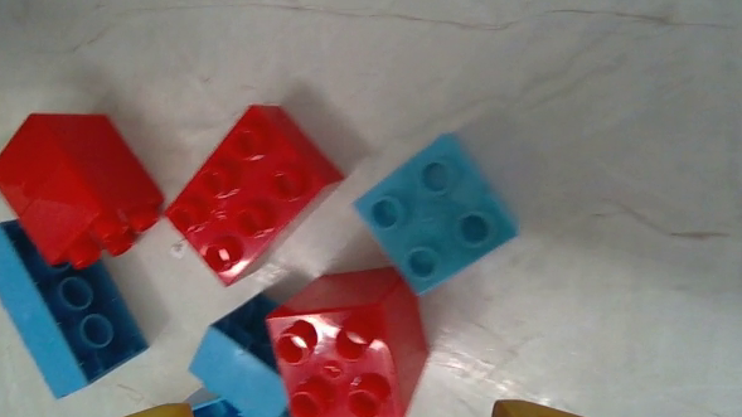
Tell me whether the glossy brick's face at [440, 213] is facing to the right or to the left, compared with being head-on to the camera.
left
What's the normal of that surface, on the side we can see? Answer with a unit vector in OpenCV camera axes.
x=-0.27, y=0.09, z=-0.96
